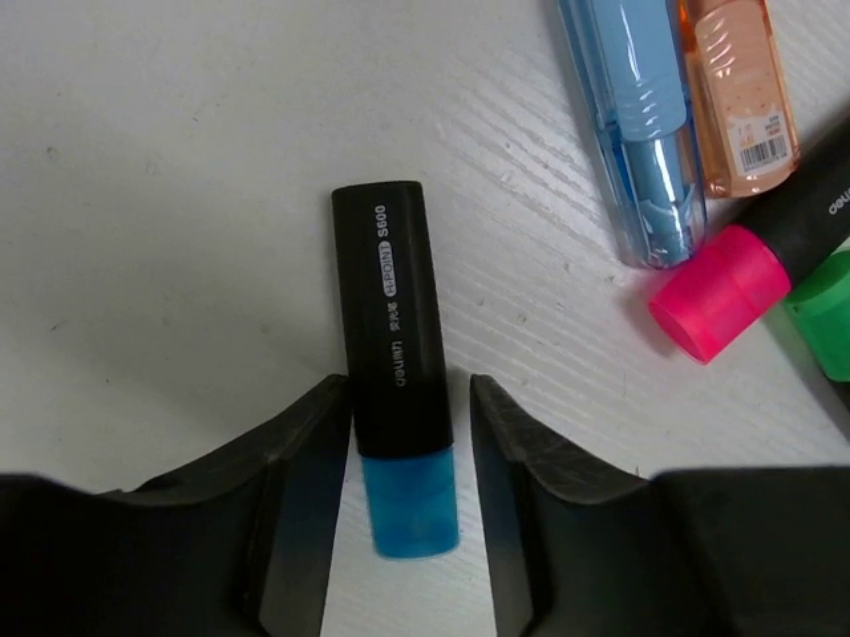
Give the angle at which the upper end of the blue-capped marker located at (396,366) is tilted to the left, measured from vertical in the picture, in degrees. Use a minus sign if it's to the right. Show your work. Ends: upper (378,183); lower (415,558)
Result: 6
